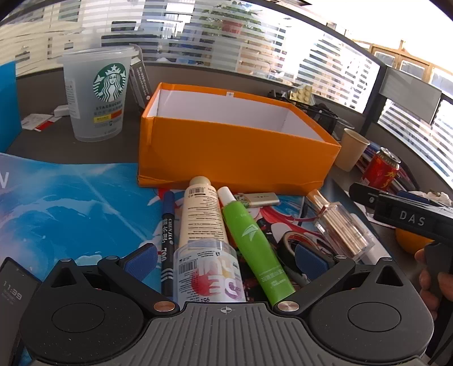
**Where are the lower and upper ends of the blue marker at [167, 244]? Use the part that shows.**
[167, 297] and [169, 191]

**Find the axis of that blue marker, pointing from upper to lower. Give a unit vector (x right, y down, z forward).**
(0.16, 0.60, -0.79)

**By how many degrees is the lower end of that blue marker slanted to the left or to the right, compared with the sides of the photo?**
1 degree to the left

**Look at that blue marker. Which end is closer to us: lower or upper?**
the lower end

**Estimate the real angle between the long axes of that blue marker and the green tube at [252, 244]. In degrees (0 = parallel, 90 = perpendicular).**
23 degrees

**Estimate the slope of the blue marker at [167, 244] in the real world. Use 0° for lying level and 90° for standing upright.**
2 degrees

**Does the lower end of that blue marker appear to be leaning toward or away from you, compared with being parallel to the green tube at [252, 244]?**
toward me

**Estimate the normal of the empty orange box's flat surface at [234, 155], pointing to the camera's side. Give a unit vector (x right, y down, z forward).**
(0.15, 0.59, -0.79)

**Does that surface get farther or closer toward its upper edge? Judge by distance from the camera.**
closer

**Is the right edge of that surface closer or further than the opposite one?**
further

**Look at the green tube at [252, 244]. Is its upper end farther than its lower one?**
yes

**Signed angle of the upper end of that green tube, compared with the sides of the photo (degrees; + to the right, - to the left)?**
-30

